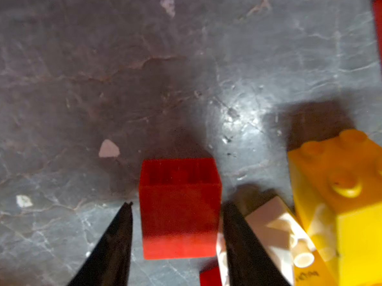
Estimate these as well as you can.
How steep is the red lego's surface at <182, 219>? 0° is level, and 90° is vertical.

3°

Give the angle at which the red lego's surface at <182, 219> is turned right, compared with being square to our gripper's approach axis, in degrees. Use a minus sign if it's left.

1

